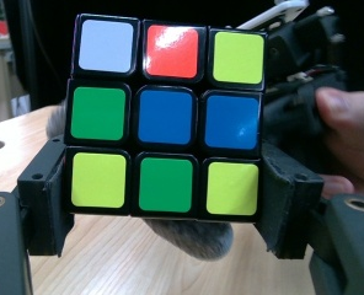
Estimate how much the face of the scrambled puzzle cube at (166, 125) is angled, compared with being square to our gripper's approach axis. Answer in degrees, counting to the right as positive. 1
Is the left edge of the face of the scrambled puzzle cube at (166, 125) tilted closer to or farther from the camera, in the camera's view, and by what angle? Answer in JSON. {"direction": "closer", "degrees": 9}
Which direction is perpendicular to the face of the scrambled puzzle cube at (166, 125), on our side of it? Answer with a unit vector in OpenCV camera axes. x=0.22, y=0.02, z=-0.98
